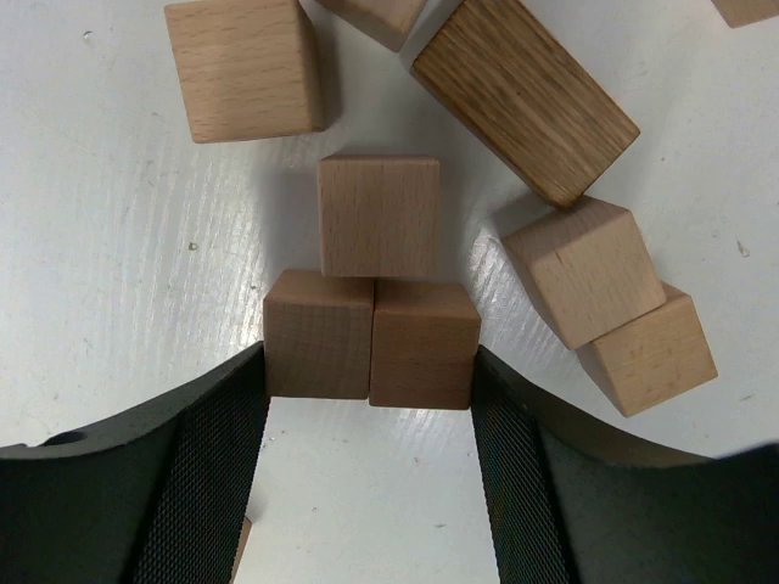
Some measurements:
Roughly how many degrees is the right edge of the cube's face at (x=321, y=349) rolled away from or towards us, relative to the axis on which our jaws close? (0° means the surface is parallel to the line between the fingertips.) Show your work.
Normal (right, down, forward): [-0.02, 0.32, -0.95]
Line between the fingertips: [1.00, 0.01, 0.00]
Result: 0 degrees.
